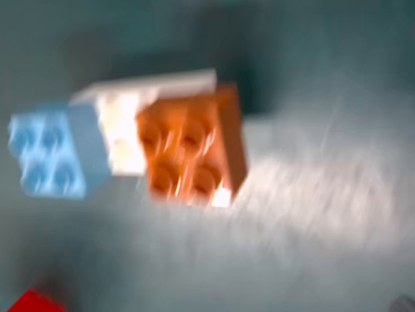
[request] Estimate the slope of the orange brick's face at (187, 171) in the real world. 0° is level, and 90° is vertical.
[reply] 10°.
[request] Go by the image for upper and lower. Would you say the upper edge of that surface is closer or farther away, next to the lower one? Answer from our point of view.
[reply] Closer.
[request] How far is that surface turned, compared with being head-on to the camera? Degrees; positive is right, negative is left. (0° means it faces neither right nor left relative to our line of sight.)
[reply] -22
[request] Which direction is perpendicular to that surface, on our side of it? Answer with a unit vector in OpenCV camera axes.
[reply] [-0.31, 0.28, -0.91]
